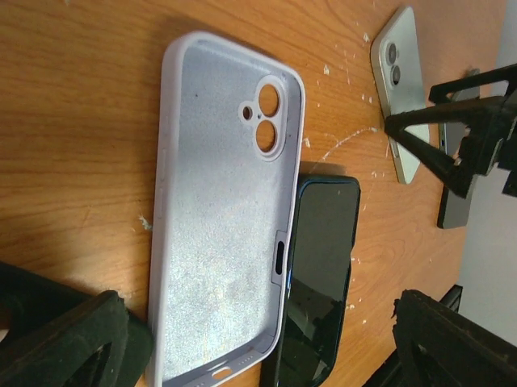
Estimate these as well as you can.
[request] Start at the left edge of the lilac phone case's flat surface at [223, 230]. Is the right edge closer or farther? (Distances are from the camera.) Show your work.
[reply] Normal (right, down, forward): x=0.71, y=0.13, z=-0.70
Result: Farther.
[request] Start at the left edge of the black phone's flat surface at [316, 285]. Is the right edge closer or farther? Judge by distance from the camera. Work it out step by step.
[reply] Normal (right, down, forward): x=0.71, y=0.16, z=-0.69
Result: Farther.
